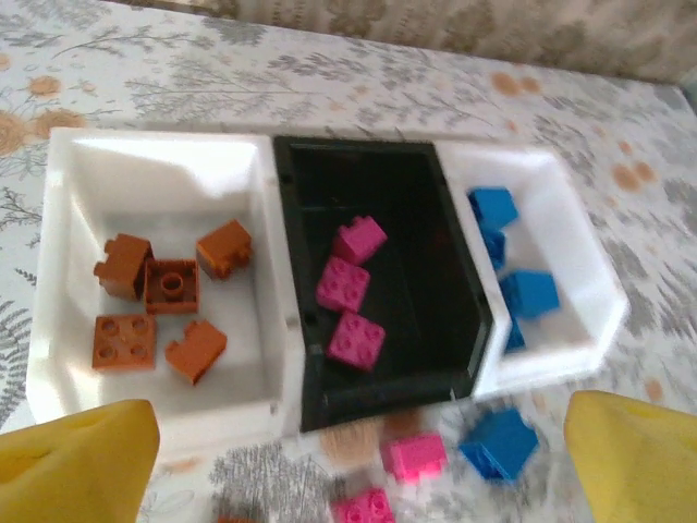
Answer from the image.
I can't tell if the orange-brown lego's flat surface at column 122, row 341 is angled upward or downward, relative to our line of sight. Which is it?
up

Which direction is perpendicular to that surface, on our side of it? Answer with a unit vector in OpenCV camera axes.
x=0.30, y=-0.38, z=-0.87

